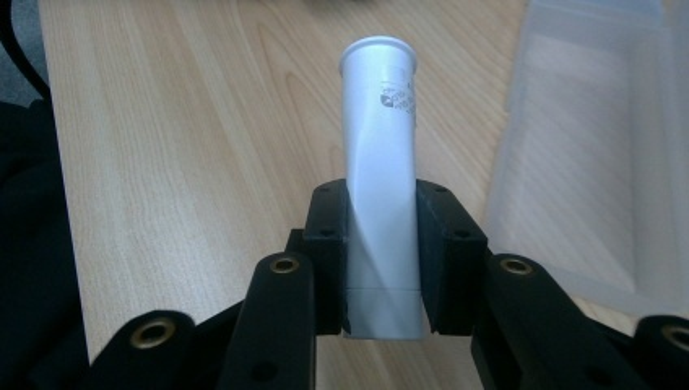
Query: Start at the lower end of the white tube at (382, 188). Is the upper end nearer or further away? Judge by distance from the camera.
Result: further away
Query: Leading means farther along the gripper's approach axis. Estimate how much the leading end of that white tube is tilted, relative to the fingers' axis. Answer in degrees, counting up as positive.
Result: 54
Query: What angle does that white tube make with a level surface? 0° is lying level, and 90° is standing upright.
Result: 11°
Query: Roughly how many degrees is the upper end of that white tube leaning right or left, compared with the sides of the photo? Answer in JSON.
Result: {"direction": "left", "degrees": 1}
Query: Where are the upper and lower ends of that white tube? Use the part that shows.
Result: (378, 36) and (385, 338)
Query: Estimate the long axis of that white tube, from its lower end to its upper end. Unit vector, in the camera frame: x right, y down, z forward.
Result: (0.01, -0.95, 0.31)
